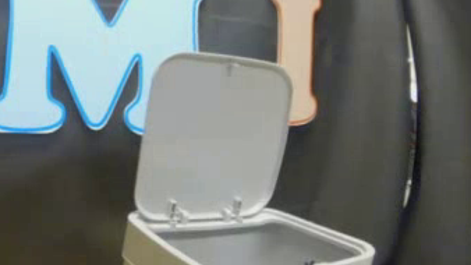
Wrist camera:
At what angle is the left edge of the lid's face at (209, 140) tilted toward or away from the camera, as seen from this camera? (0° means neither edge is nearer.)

33° toward the camera

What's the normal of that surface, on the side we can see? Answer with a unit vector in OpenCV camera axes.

(0.58, 0.12, -0.80)

